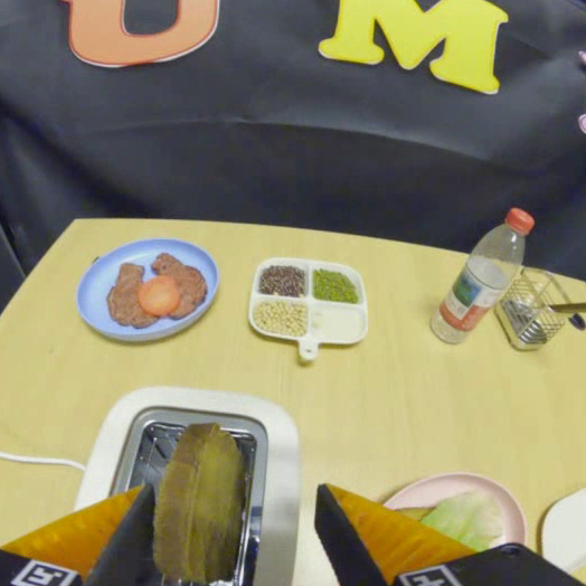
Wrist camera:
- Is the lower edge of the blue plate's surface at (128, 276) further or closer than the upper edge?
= closer
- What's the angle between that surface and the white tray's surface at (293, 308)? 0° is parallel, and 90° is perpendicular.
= 1 degree
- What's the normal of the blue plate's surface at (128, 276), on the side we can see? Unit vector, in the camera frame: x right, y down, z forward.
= x=0.13, y=-0.70, z=-0.70
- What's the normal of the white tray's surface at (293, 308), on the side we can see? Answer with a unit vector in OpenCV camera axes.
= x=0.15, y=-0.69, z=-0.71
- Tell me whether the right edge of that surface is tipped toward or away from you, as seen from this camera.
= away from me
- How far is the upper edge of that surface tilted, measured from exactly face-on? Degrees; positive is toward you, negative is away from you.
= -41
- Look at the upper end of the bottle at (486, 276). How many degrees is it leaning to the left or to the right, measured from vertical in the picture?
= to the right by 32 degrees
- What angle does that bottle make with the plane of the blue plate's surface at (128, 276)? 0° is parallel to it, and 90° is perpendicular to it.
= 81 degrees
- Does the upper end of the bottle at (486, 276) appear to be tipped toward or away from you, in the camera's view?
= toward me
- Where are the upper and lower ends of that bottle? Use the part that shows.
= (522, 210) and (442, 339)
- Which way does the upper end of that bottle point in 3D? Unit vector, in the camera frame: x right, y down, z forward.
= x=0.20, y=-0.78, z=-0.60
